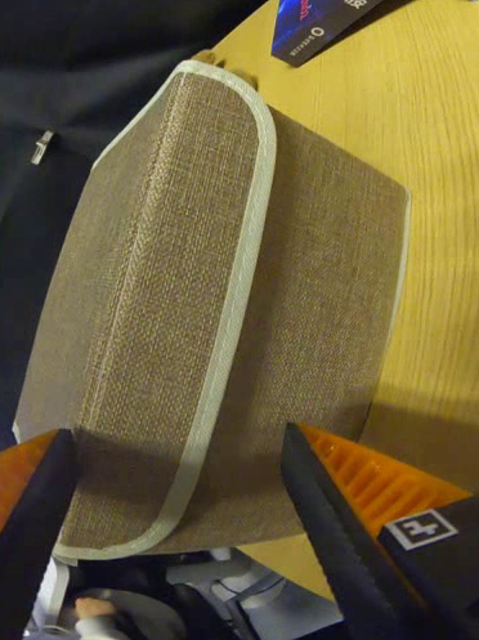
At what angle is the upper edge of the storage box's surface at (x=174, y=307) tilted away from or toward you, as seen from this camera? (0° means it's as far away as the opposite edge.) 4° toward me
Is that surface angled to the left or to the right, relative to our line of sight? To the right
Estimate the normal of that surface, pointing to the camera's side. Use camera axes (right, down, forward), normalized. (0.61, 0.09, -0.79)
